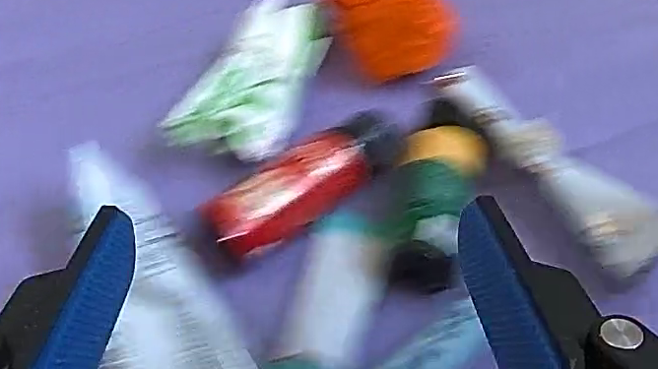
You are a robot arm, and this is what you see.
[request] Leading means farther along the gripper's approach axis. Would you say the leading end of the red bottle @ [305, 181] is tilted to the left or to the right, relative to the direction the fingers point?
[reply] Right.
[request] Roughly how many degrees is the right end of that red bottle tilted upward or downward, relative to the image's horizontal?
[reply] 32° up.
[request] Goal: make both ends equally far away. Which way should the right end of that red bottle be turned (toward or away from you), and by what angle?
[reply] Turn it 27° toward me.
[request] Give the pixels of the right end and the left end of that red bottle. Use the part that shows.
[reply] [395, 123] and [214, 238]
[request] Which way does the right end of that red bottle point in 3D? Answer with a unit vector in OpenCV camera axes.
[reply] x=0.74, y=-0.49, z=0.47
